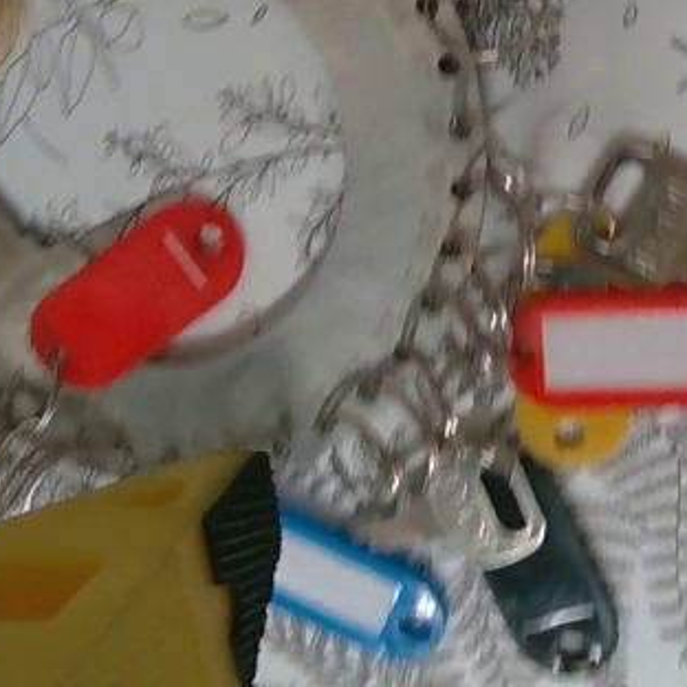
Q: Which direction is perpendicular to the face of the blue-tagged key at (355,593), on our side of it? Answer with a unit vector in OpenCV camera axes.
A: [-0.29, 0.36, -0.89]
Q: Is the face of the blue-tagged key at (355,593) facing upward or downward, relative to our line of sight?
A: Down
